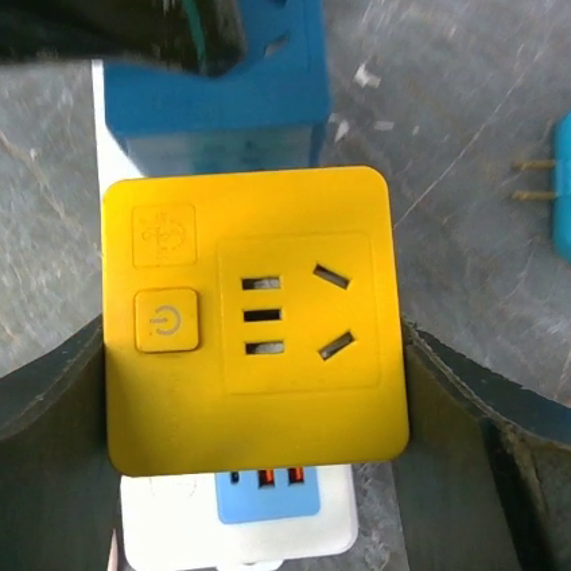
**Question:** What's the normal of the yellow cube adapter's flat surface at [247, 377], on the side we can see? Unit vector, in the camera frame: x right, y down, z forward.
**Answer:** [0.05, -0.06, -1.00]

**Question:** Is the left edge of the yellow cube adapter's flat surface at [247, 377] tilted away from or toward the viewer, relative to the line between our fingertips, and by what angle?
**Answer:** Toward by 1°.

